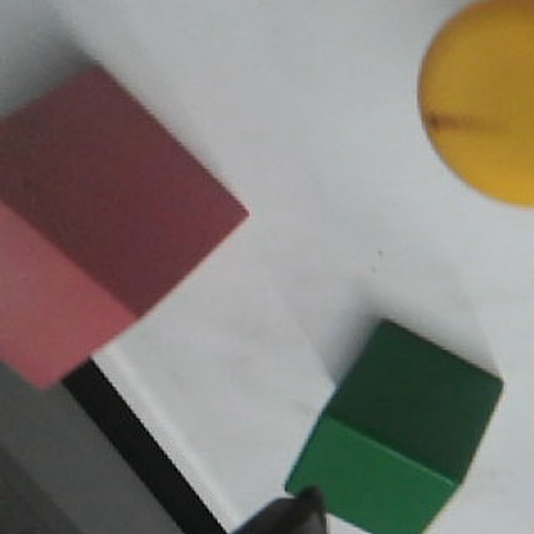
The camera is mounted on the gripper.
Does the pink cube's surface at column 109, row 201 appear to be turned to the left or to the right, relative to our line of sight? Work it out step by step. Normal (right, down, forward): [0.55, -0.40, -0.73]
Result: To the right.
